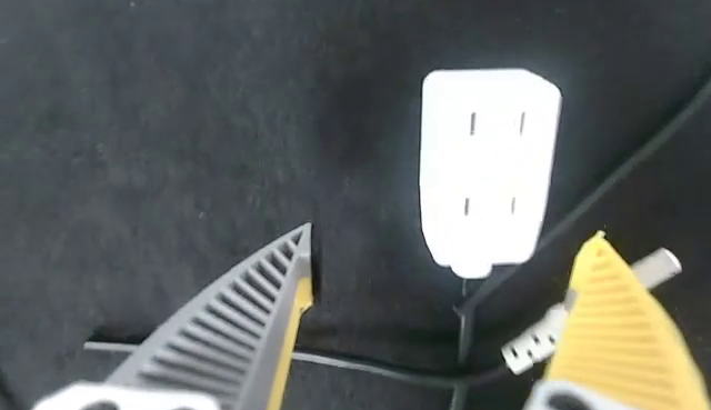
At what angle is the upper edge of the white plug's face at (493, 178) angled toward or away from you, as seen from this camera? 21 degrees toward me
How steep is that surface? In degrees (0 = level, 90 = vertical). 6 degrees
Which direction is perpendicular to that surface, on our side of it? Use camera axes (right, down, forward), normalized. x=-0.01, y=0.39, z=-0.92
